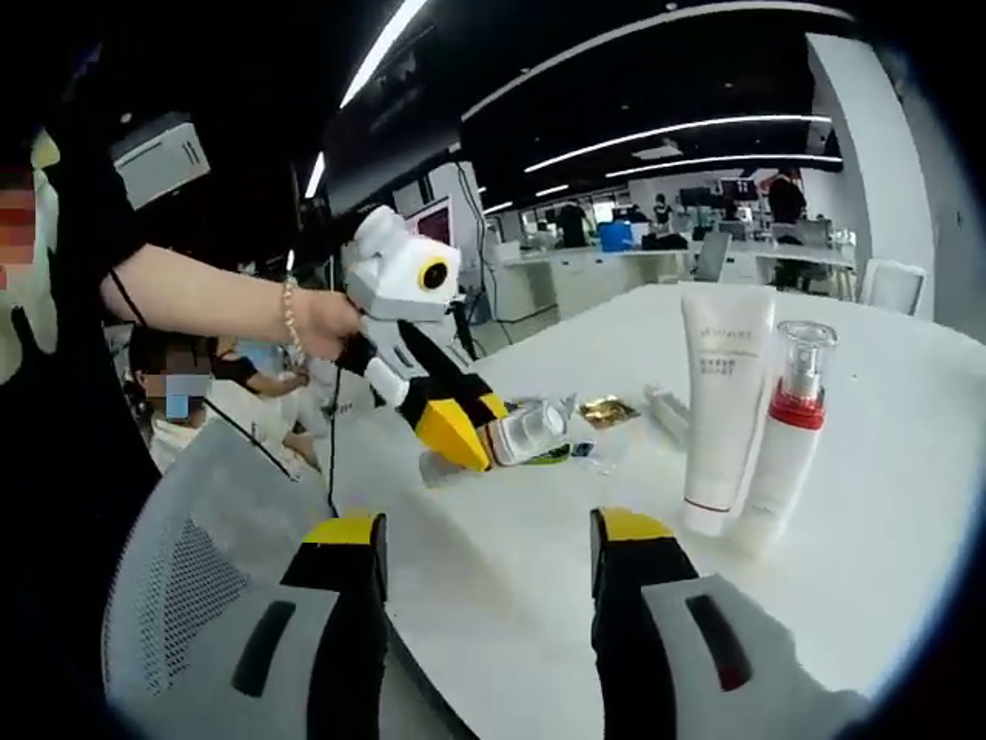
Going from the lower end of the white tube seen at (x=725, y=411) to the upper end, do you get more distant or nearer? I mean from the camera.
nearer

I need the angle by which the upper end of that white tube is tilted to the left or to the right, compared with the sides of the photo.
5 deg to the right

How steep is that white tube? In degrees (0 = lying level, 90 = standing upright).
85 deg

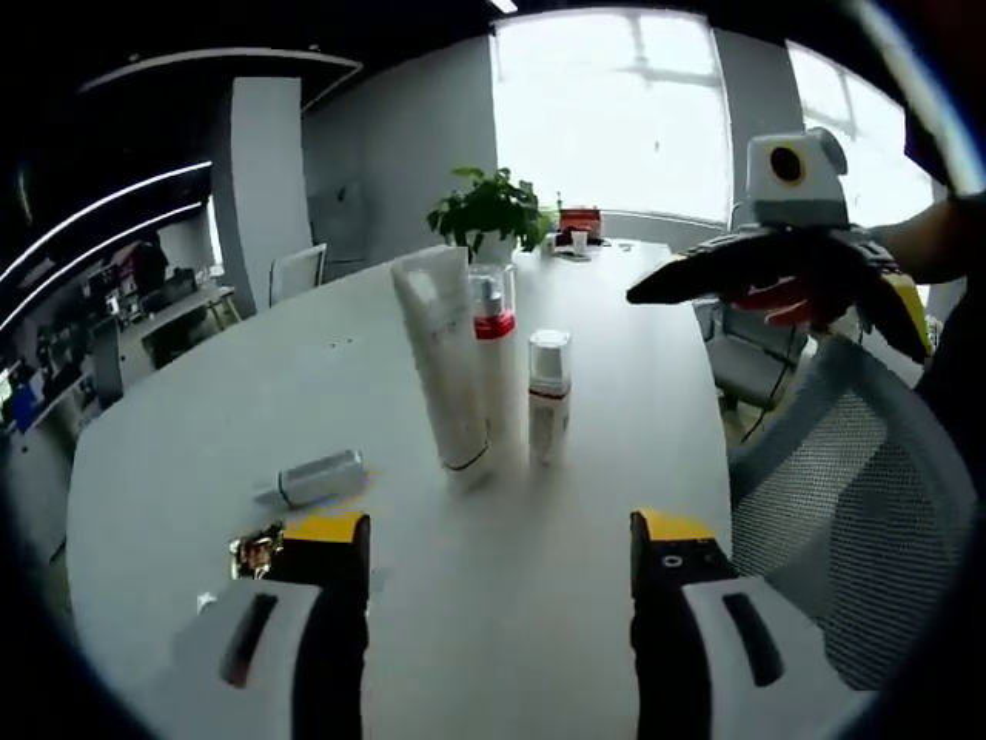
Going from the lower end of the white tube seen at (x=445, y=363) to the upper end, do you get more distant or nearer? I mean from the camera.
nearer

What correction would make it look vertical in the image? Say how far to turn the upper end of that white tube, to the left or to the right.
turn it 11 deg to the right

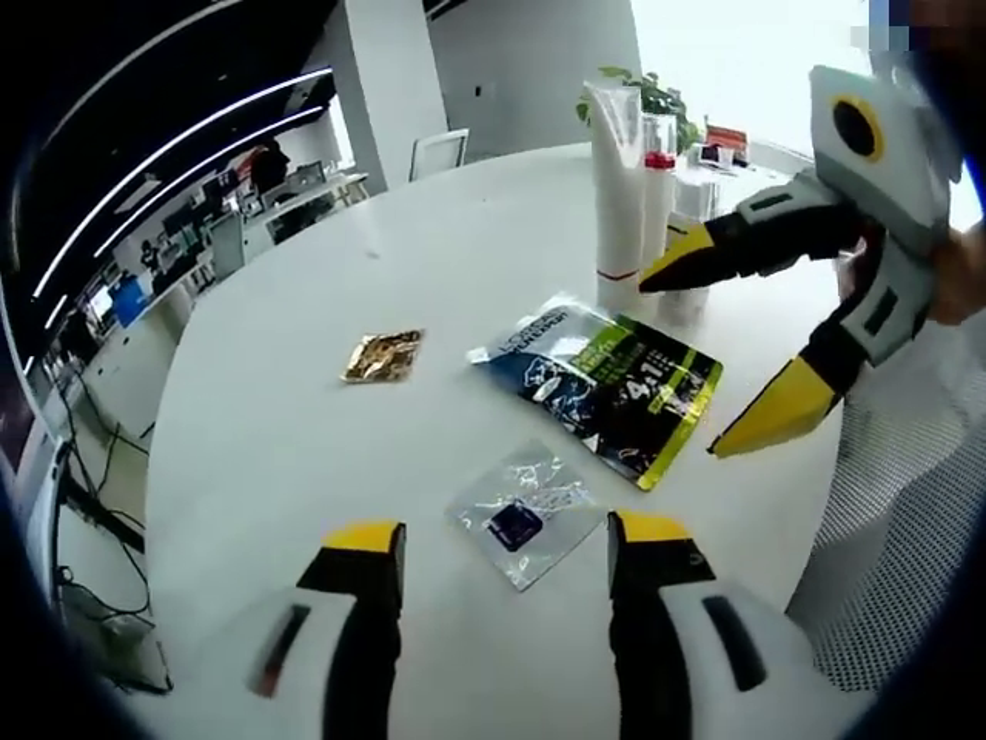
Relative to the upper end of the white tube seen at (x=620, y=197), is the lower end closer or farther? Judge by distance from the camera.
farther

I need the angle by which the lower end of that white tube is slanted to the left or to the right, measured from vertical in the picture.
1 deg to the right

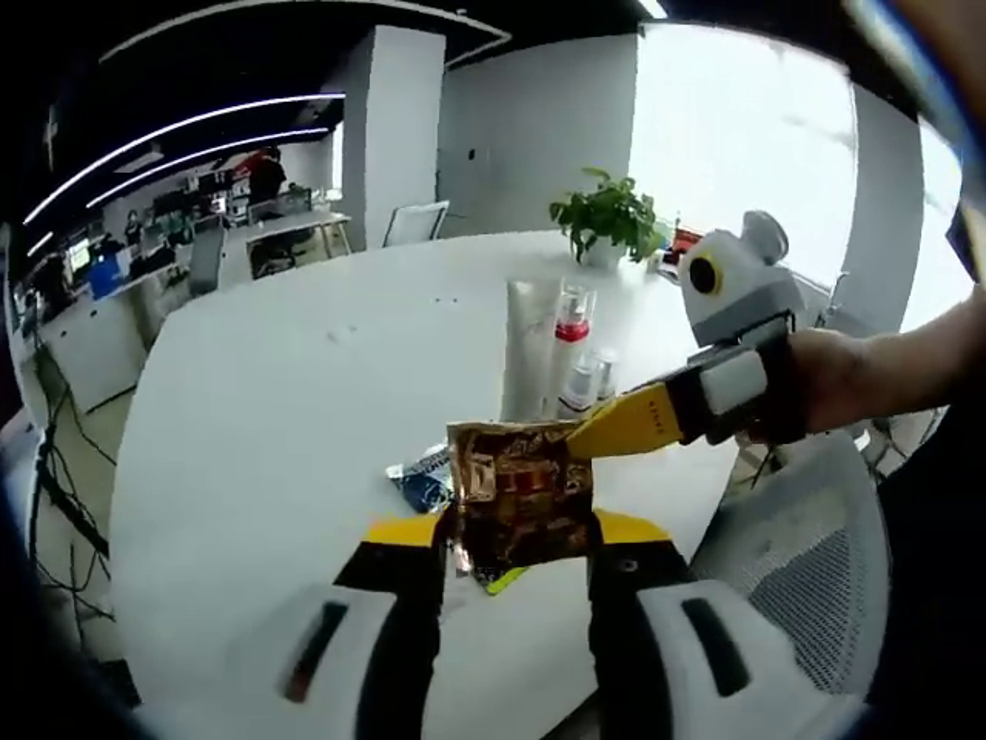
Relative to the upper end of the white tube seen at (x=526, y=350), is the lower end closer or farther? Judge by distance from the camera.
farther

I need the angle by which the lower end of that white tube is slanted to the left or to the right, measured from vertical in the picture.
5 deg to the left

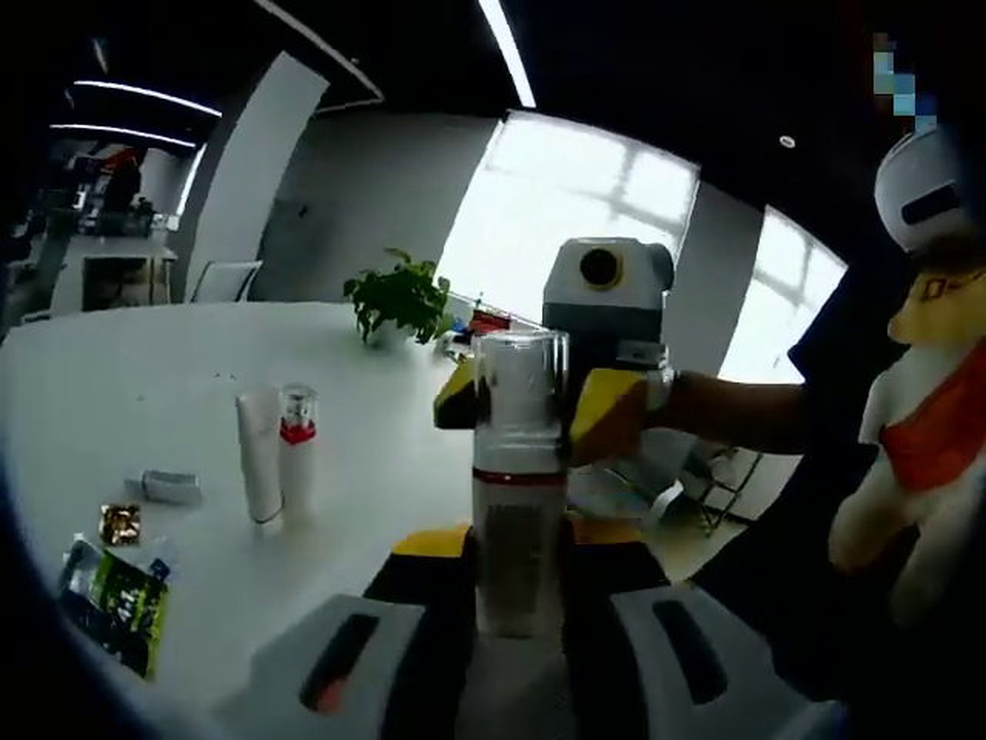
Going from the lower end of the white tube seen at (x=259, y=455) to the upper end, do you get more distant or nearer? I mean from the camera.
nearer

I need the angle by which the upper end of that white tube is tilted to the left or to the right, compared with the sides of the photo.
4 deg to the left

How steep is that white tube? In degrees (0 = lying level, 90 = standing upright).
87 deg

